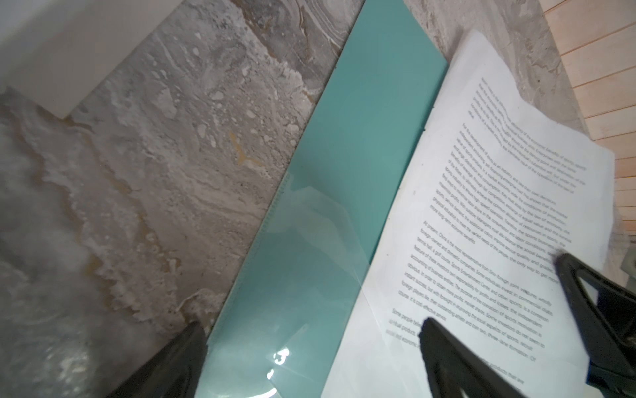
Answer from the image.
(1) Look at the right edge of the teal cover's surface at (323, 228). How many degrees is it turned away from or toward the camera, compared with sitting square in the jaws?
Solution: 27° away
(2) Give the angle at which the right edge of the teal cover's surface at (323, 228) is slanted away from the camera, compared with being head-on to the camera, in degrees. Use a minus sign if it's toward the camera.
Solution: 31
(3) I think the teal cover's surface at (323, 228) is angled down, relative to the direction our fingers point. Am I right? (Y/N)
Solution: N
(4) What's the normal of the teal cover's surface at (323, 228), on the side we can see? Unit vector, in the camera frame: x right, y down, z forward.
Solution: x=0.49, y=-0.03, z=-0.87
